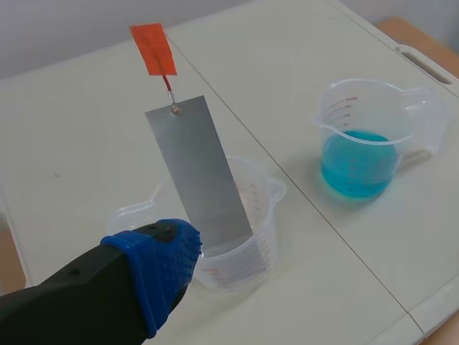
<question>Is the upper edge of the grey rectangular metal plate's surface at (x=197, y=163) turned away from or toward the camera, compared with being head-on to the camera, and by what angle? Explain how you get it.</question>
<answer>Normal (right, down, forward): (0.02, 0.15, -0.99)
Result: 7° toward</answer>
